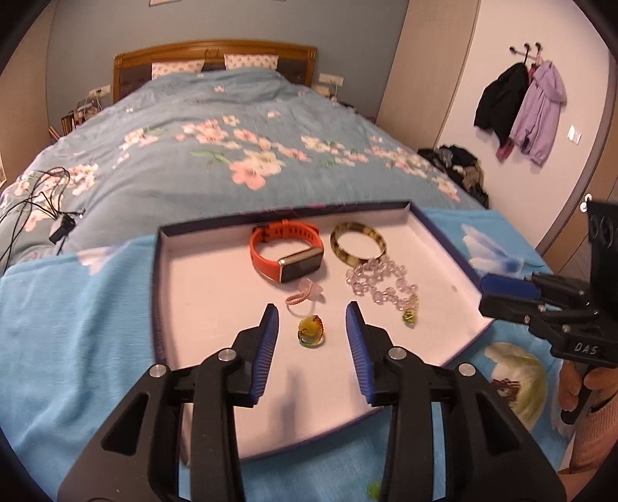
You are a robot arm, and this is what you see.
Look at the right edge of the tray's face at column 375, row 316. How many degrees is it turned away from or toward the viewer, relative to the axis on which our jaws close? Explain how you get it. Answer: Normal (right, down, forward): [0.18, -0.69, -0.70]
Line between the fingertips: [1.00, 0.01, 0.00]
Result: 10° away
